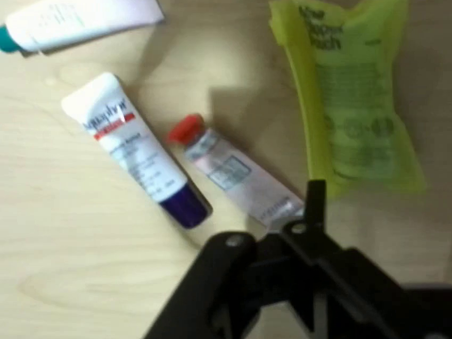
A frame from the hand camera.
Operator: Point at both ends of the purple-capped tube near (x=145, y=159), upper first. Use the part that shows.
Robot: (x=81, y=86) and (x=201, y=223)
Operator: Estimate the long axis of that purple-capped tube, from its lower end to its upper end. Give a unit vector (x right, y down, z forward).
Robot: (-0.60, -0.78, -0.14)
